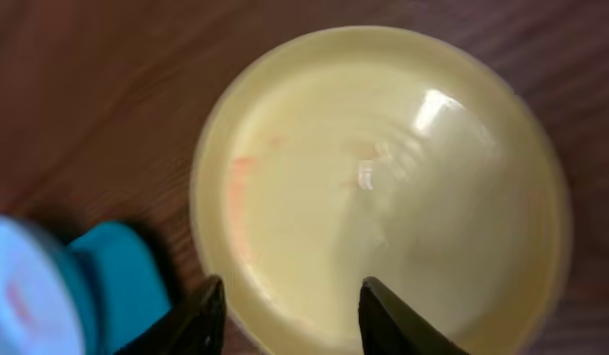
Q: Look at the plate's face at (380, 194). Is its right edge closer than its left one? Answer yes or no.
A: Yes.
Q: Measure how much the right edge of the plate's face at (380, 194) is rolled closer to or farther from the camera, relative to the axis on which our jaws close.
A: 25 degrees closer.
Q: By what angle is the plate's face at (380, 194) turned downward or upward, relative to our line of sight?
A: 8 degrees down.
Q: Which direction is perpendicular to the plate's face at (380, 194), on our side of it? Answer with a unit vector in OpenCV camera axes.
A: x=-0.39, y=0.09, z=-0.92
